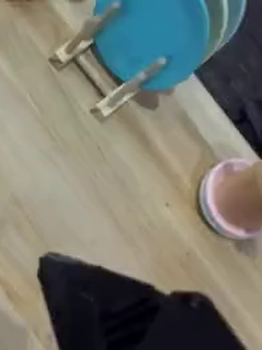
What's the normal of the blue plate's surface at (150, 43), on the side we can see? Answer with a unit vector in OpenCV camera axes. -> (-0.52, 0.51, -0.69)
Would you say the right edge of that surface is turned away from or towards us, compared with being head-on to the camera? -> towards
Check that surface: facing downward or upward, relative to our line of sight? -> down
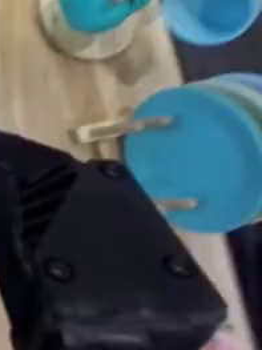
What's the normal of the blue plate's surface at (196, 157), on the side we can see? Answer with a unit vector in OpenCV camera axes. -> (-0.63, 0.18, -0.75)
